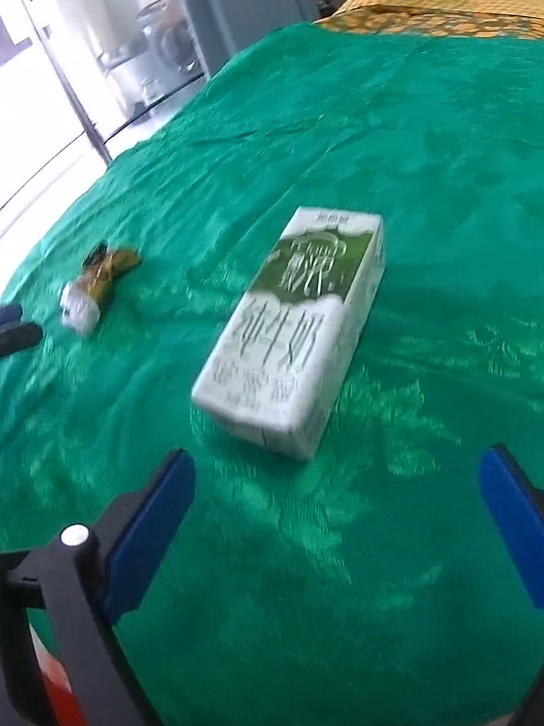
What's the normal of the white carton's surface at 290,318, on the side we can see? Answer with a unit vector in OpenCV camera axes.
x=-0.29, y=-0.46, z=-0.84
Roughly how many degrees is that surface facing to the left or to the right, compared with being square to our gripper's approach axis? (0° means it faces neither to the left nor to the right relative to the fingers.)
12° left
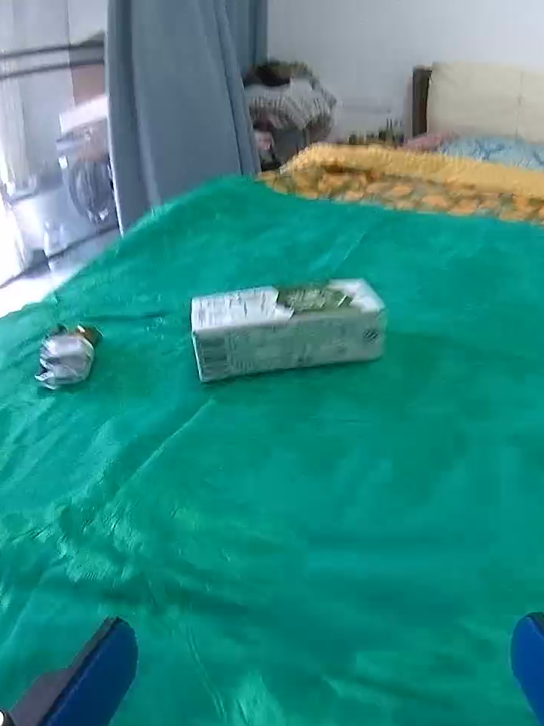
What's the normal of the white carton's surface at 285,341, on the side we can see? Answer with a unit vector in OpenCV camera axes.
x=0.12, y=0.46, z=-0.88
